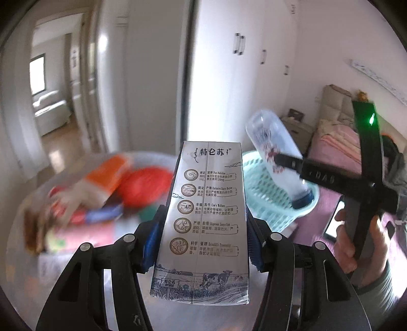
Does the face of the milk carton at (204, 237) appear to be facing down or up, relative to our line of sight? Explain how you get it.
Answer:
Normal (right, down, forward): (-0.03, -0.67, -0.74)
Result: up
